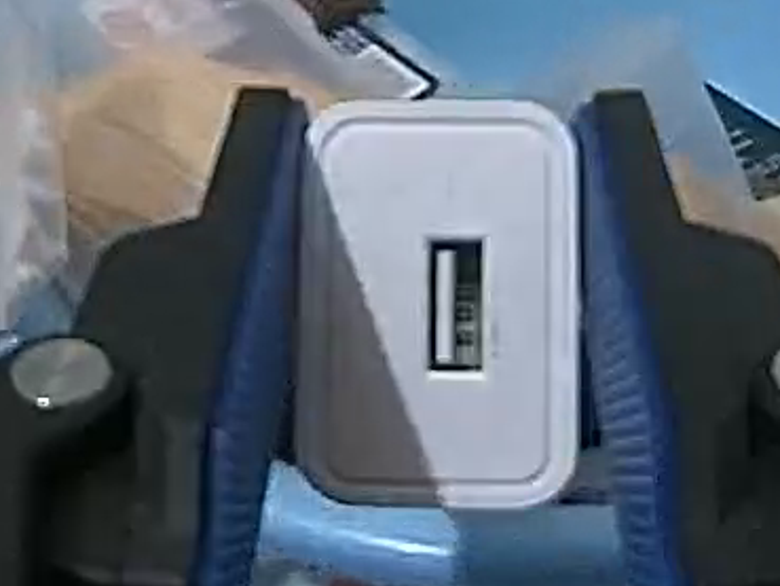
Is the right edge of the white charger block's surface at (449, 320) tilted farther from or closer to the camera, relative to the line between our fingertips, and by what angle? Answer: 1° closer
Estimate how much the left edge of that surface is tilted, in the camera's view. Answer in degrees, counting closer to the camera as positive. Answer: -1
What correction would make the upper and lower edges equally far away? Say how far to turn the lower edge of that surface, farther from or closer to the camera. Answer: 0°
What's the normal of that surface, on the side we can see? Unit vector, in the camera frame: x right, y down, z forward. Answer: x=-0.06, y=-0.03, z=-1.00
